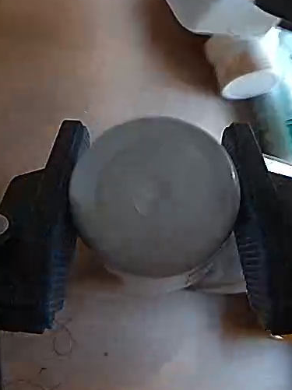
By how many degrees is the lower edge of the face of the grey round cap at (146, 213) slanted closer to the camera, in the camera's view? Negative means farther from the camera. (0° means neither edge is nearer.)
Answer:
-2
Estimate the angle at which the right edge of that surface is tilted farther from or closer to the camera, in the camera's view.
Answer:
0 degrees.
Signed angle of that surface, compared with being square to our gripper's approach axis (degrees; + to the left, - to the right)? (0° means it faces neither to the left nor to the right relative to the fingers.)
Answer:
1
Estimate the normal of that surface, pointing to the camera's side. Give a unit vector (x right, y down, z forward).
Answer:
(-0.01, 0.00, -1.00)
